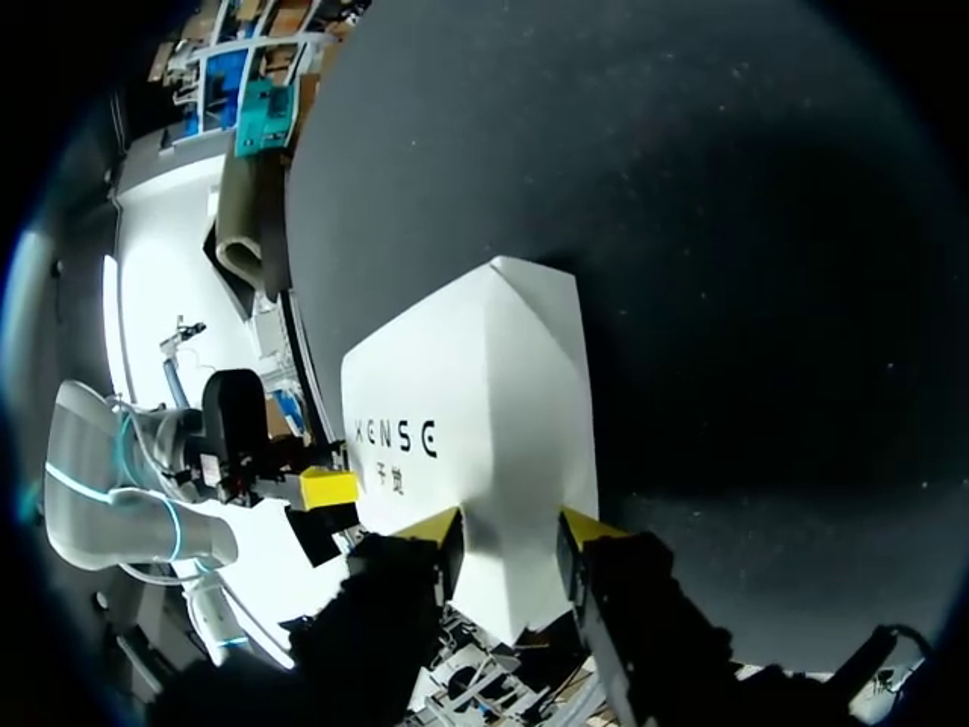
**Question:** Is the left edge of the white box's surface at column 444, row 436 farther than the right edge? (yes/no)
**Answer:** yes

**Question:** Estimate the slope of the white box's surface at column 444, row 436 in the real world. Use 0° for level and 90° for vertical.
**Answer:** 16 degrees

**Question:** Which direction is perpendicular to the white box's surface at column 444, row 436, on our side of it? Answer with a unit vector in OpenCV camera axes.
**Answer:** (-0.79, -0.01, -0.62)

